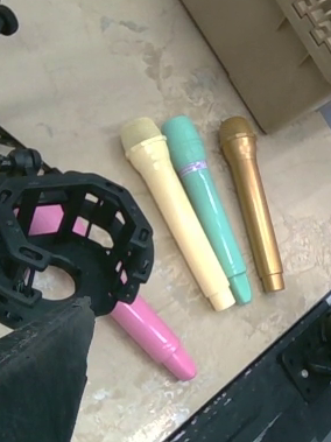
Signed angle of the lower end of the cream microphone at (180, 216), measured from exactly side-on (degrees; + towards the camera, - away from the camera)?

2

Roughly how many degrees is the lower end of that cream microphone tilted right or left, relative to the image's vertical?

Right by 27 deg.

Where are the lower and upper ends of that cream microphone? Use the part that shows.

(227, 308) and (131, 121)

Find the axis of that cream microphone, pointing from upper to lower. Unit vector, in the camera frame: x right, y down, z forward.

(0.45, 0.89, -0.05)

